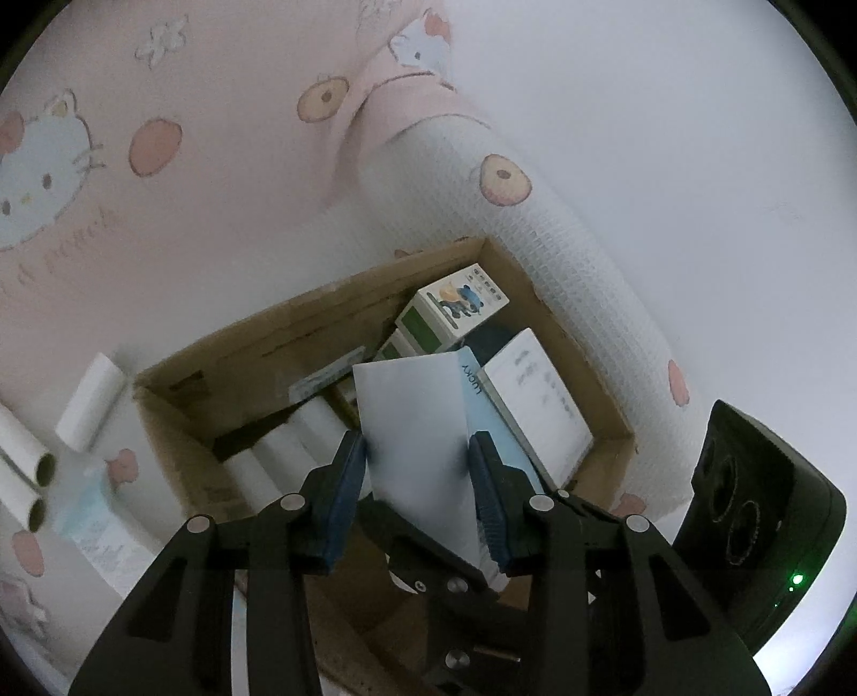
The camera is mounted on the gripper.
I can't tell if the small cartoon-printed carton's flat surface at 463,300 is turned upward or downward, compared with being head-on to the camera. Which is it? Upward
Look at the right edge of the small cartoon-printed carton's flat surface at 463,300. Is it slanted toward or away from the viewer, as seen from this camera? Away from the viewer
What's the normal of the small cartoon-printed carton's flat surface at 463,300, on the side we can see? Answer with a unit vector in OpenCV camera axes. [0.45, -0.45, -0.77]
